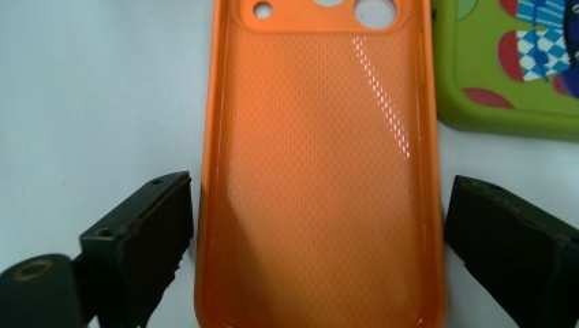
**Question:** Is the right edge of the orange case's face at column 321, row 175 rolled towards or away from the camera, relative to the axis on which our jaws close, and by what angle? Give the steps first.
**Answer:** Normal (right, down, forward): (-0.02, -0.19, -0.98)
Line between the fingertips: (1.00, 0.01, 0.01)
Result: 1 degree towards

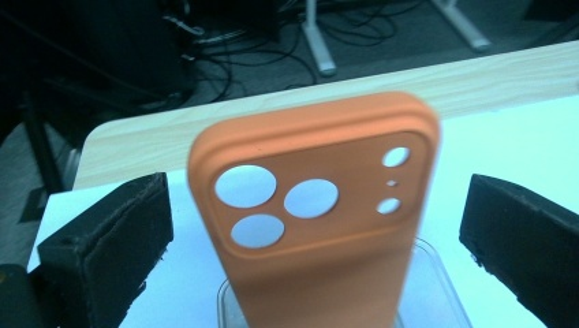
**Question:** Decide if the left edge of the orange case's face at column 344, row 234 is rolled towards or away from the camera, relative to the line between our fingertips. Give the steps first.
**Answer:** Normal (right, down, forward): (0.17, 0.56, -0.81)
Line between the fingertips: (1.00, 0.00, 0.00)
Result: Towards

